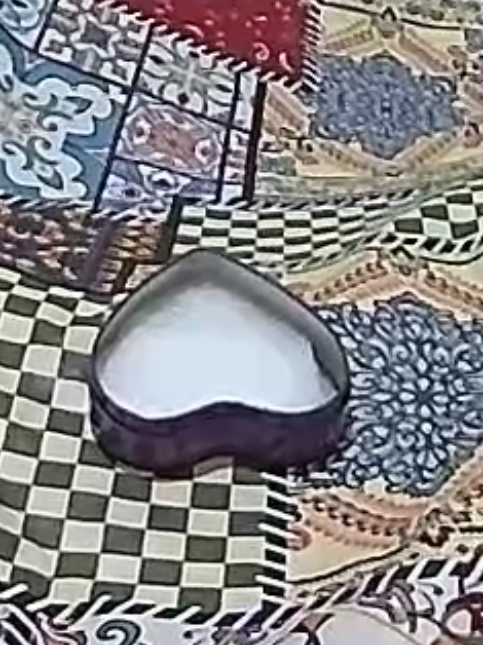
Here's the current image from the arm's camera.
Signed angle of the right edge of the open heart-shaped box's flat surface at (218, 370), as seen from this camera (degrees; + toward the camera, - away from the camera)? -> -3
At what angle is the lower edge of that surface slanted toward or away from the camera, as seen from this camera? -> 43° toward the camera
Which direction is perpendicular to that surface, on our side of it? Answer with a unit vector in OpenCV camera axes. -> [0.06, -0.71, -0.70]
